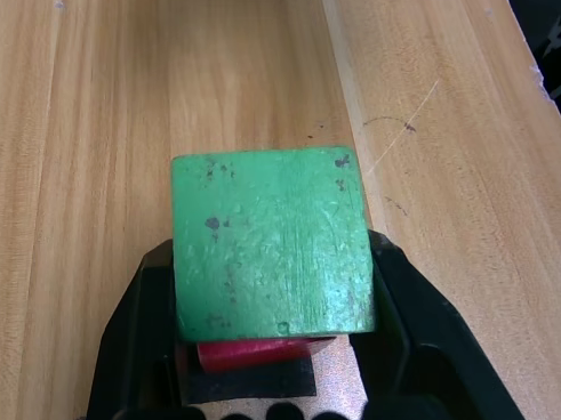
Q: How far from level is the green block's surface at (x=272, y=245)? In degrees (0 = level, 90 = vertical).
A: 9 degrees
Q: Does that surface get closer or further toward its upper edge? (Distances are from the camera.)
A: further
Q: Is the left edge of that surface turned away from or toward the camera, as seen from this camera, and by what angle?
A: 7 degrees toward the camera
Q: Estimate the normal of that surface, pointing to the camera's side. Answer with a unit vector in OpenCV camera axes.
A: (0.13, -0.31, -0.94)
